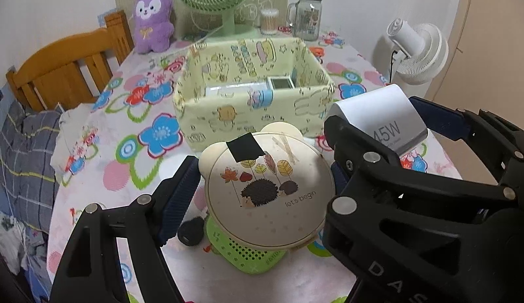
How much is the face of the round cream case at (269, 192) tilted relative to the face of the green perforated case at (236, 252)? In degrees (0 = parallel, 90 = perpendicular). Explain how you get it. Normal (right, down, forward): (0.03, -0.50, -0.87)
Other normal: (-0.01, -0.58, -0.81)
Result: 6°
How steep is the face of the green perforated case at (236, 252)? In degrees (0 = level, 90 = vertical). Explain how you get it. Normal (right, down, forward): (-0.01, -0.58, -0.81)
Up: (0.00, -0.58, -0.82)
Result: 1°
